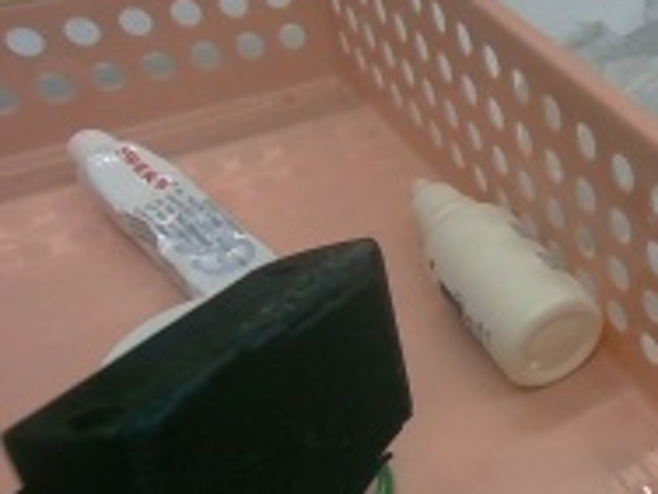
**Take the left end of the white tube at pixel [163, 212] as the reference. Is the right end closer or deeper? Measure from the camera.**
closer

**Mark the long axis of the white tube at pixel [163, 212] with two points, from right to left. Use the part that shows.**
[238, 283] and [79, 133]

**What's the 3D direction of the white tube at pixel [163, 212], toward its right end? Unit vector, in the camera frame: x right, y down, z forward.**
[0.53, 0.51, -0.68]

